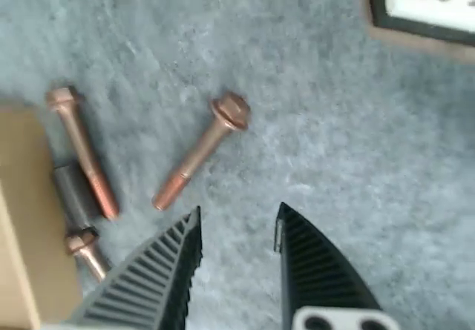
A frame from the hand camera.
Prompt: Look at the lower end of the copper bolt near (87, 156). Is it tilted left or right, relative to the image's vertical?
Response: Right.

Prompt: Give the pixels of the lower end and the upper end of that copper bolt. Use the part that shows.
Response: (113, 218) and (58, 88)

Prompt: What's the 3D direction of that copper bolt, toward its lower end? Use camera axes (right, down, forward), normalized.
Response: [0.27, 0.93, 0.24]

